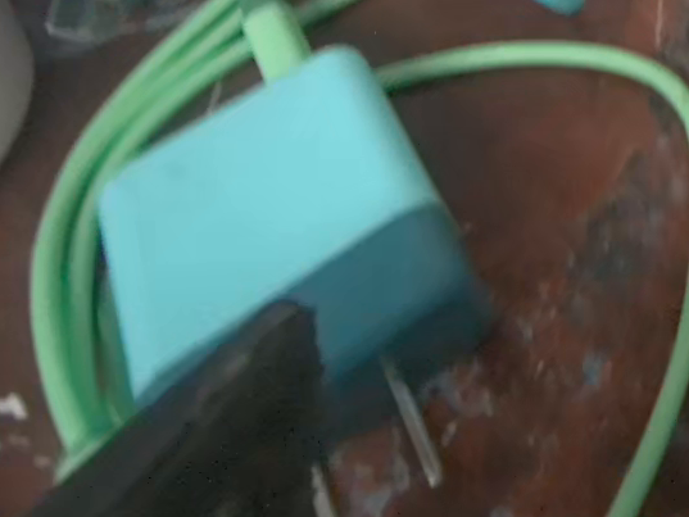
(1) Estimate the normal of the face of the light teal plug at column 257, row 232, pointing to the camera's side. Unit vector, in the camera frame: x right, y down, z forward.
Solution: (-0.33, -0.33, -0.88)
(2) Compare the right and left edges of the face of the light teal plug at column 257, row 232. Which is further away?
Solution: The left edge
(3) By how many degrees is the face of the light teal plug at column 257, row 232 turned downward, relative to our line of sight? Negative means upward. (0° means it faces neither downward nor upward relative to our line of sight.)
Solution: -23
